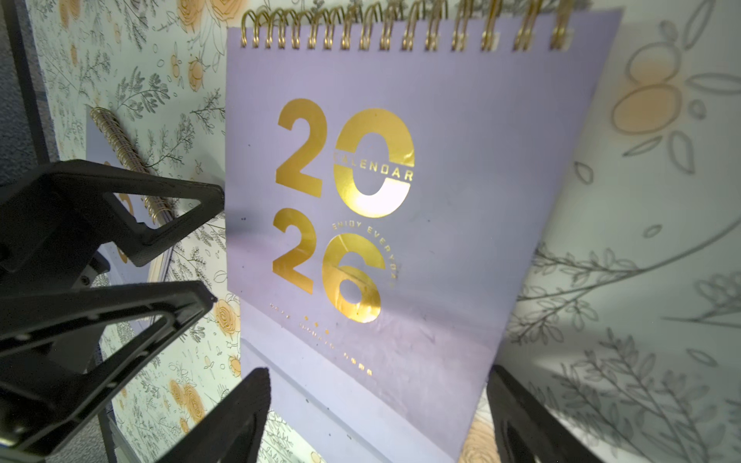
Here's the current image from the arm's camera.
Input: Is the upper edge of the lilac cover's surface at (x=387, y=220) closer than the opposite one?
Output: Yes.
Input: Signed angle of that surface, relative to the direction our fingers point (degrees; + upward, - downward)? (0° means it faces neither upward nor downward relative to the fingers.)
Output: 13
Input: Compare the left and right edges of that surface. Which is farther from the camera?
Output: The left edge.
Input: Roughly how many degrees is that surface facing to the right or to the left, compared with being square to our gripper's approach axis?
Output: 33° to the left.
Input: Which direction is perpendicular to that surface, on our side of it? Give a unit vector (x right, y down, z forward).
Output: [-0.55, 0.19, -0.81]
